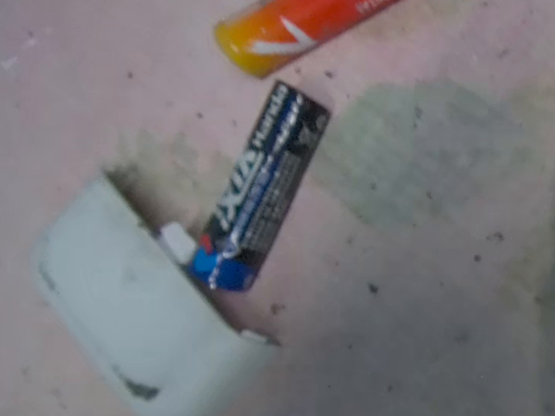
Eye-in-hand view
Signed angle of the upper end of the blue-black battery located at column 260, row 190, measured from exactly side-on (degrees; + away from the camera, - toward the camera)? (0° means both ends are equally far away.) -4
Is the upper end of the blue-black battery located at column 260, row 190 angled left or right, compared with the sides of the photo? right
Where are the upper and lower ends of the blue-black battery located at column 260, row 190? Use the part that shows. column 305, row 94 and column 215, row 288
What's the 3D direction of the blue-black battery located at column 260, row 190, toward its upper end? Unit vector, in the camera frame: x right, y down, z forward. [0.41, -0.91, -0.08]
